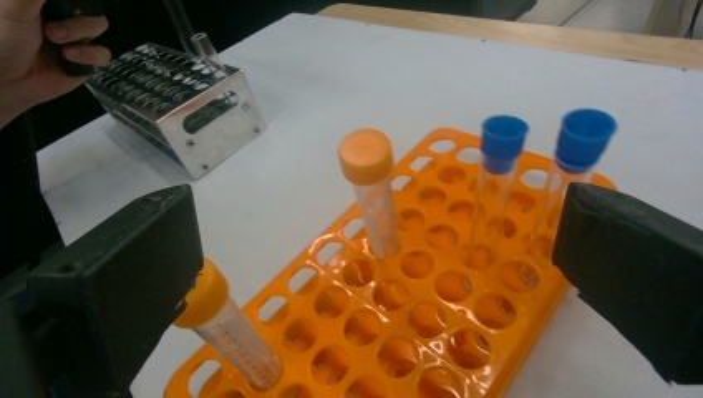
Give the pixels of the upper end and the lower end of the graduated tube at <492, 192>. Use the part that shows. <507, 115> and <478, 267>
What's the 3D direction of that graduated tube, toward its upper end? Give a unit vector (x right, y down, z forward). [-0.17, -0.63, -0.76]
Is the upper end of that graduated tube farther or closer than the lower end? Closer
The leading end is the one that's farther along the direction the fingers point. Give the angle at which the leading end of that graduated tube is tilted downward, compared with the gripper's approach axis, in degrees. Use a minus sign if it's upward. 57
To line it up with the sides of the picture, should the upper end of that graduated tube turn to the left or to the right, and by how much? Turn it left by 11°
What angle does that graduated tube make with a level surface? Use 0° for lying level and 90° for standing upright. 85°
